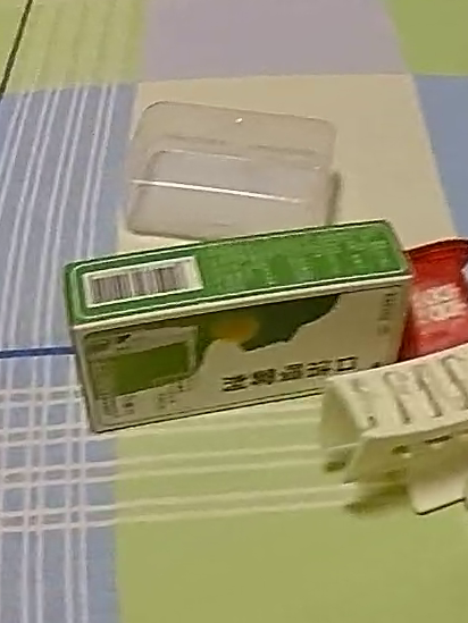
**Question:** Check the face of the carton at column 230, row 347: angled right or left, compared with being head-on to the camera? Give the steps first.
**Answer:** Normal (right, down, forward): [0.21, 0.68, -0.70]
Result: Right.

